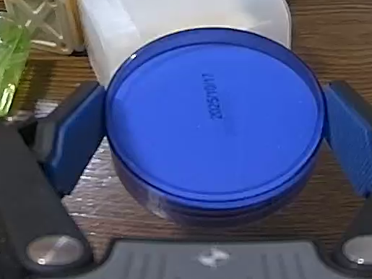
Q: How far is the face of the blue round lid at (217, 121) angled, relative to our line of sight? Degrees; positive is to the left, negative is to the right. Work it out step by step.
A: Normal (right, down, forward): [0.00, -0.56, -0.83]
Result: -3
